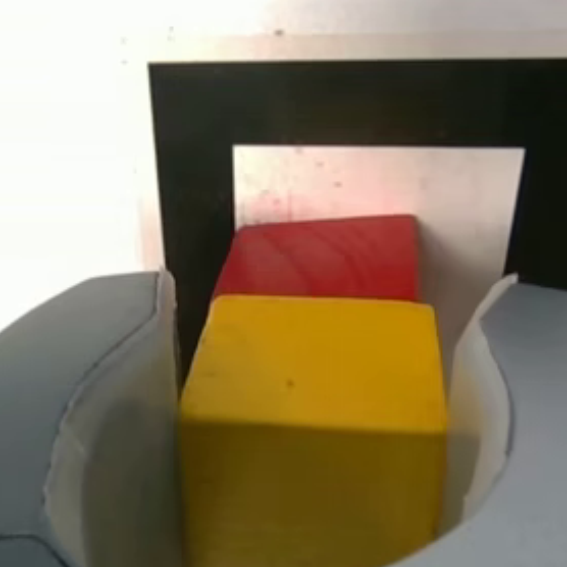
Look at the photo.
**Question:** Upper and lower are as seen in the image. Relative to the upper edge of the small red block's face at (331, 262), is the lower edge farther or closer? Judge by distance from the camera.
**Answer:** Closer

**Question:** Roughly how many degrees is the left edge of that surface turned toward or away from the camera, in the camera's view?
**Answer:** Away by 6 degrees

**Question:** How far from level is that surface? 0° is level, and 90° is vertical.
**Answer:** 87 degrees

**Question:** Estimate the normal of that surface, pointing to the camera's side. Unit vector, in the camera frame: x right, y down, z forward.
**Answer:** [-0.08, -0.85, -0.53]

